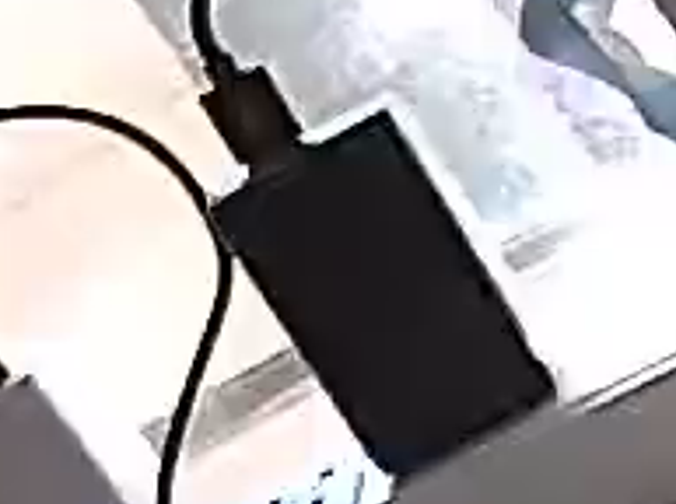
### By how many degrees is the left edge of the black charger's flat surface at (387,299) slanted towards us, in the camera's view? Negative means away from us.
-4

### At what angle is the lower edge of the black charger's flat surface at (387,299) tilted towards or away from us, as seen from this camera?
Away by 6 deg.

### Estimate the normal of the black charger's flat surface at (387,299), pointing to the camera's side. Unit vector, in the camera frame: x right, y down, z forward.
(-0.09, 0.08, -0.99)

